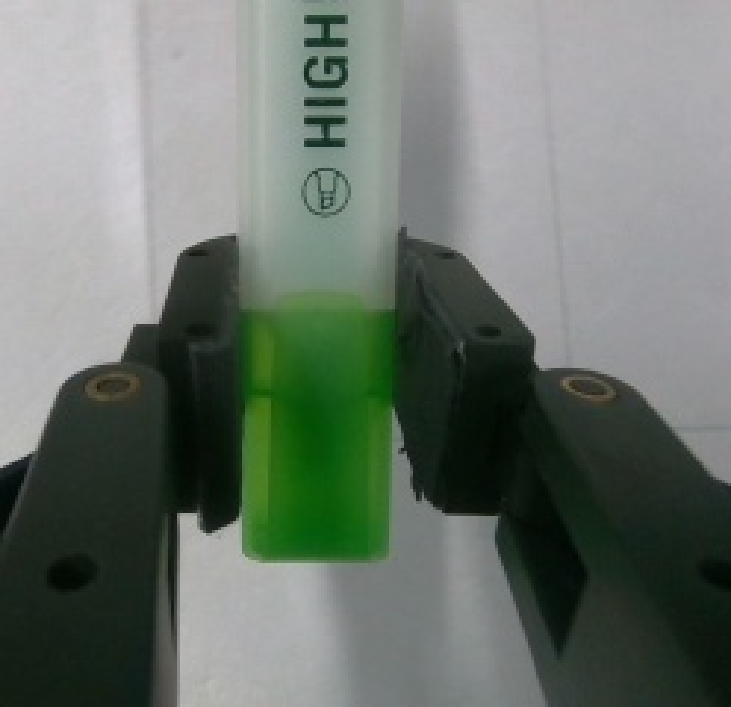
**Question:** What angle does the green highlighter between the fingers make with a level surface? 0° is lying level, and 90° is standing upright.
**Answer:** 5 degrees.

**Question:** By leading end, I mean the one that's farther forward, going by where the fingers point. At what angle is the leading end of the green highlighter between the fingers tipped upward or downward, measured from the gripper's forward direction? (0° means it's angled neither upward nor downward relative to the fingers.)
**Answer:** Up by 75 degrees.

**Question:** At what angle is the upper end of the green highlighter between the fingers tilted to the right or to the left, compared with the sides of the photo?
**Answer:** Right by 2 degrees.

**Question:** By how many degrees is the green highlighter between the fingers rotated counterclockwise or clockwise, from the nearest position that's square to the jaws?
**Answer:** CW by 2 degrees.

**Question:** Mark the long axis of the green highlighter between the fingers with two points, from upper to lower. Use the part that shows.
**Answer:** (328, 0) and (308, 563)

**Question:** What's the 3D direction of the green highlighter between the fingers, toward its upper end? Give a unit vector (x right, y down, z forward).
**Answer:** (0.04, -1.00, -0.04)

